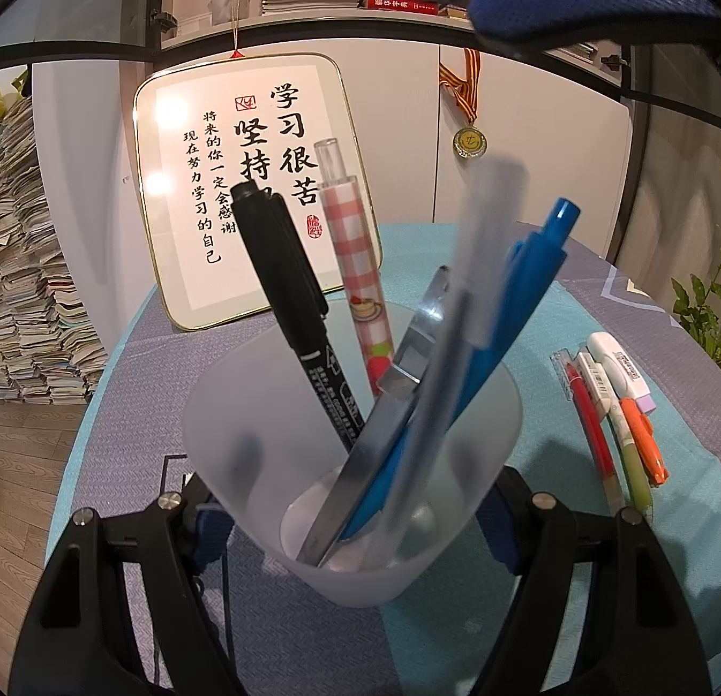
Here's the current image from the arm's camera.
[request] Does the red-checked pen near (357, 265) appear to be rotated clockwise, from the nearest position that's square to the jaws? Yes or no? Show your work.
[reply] Ends: lower (388, 392); upper (325, 139)
Axis, upper to lower (right, down, forward): (0.23, 0.85, 0.47)
Fingers: (-0.01, -0.26, 0.97)
Result: no
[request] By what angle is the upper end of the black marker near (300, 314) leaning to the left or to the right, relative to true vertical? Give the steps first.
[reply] Ends: upper (249, 179); lower (357, 447)
Axis, lower to upper (right, down, forward): (-0.30, -0.85, -0.43)
Up: (-0.01, -0.76, -0.65)
Result: to the left by 14 deg
